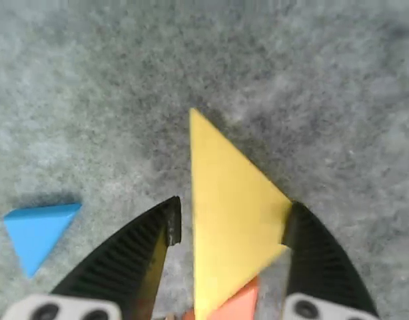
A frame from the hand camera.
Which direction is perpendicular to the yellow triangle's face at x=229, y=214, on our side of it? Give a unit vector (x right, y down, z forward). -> [-0.02, 0.28, -0.96]
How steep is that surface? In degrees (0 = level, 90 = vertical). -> 6 deg
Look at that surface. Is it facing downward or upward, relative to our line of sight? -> Downward
